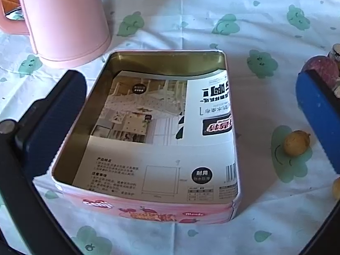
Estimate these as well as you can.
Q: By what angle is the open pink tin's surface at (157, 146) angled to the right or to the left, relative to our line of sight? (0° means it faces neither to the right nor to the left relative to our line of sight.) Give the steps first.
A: Normal (right, down, forward): [-0.09, -0.61, -0.78]
Result: 9 deg to the left
